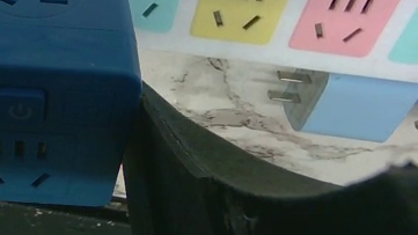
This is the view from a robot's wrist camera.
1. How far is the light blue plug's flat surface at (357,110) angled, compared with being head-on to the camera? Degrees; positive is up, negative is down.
-46
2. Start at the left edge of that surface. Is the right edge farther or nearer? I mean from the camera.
farther
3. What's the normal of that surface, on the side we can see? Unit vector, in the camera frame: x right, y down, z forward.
x=0.14, y=0.69, z=-0.71
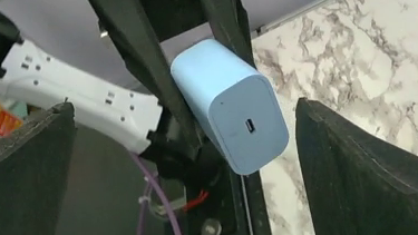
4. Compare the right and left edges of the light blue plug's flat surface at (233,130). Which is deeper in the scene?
right
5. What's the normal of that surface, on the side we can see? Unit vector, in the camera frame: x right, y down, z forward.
x=0.25, y=0.46, z=-0.85
